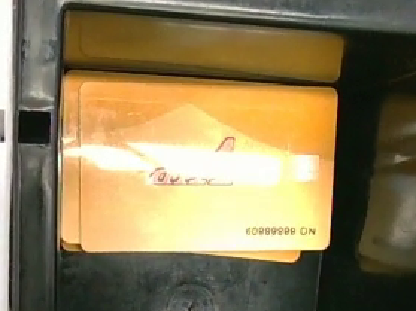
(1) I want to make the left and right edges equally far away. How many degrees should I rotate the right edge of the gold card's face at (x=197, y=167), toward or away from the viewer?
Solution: turn it 15° toward the viewer
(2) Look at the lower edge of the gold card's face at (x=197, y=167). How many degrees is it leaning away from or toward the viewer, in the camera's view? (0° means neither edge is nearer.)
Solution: 2° toward the viewer
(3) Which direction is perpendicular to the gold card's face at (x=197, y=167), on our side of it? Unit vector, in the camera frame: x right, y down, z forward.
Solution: x=0.27, y=-0.06, z=-0.96
